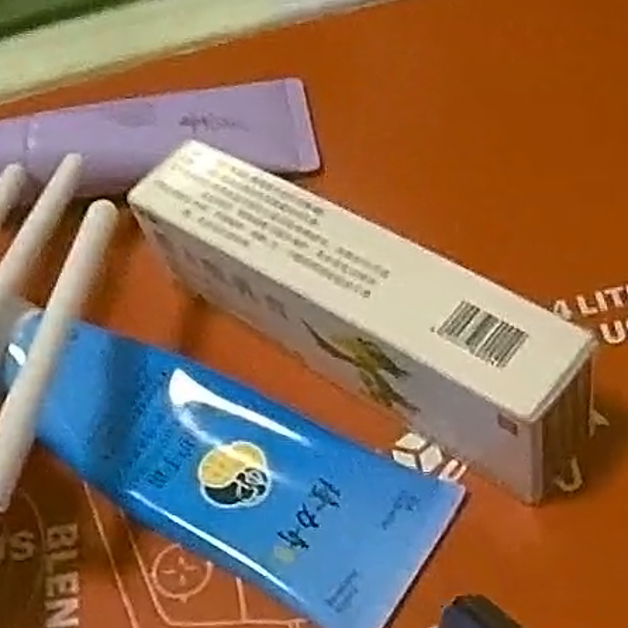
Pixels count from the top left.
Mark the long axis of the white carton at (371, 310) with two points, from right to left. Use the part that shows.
(601, 444) and (138, 181)
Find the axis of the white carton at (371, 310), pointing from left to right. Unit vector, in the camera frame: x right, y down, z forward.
(0.75, 0.44, -0.50)
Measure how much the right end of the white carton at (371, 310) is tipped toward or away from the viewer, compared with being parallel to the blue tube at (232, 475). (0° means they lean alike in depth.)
Toward the viewer by 12 degrees
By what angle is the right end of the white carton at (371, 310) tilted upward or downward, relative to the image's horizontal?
Downward by 30 degrees
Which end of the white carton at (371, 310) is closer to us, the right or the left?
The right end
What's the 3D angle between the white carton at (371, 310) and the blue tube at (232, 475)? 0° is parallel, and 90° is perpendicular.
12 degrees
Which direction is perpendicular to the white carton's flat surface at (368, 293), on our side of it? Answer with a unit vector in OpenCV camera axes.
(-0.21, -0.58, -0.79)
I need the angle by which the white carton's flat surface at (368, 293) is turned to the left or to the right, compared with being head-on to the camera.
To the left by 12 degrees
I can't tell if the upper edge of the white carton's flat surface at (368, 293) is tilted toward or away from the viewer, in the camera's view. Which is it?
Away from the viewer
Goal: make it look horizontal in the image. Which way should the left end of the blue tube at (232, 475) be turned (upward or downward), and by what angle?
Turn it downward by 30 degrees
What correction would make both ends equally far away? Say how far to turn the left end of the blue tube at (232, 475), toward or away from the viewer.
Turn it toward the viewer by 19 degrees
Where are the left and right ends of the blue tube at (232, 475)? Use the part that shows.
(49, 369) and (417, 579)
